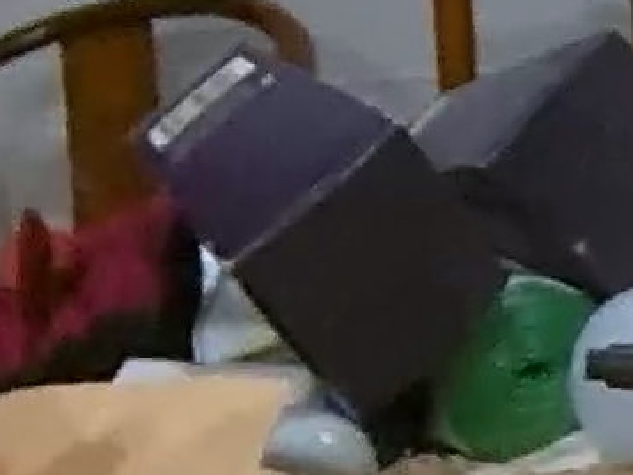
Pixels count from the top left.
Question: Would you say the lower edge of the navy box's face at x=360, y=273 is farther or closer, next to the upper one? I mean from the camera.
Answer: Farther

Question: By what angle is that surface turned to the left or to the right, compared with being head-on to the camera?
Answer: 19° right

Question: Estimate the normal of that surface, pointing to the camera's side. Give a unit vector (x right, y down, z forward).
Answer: [0.28, 0.24, -0.93]

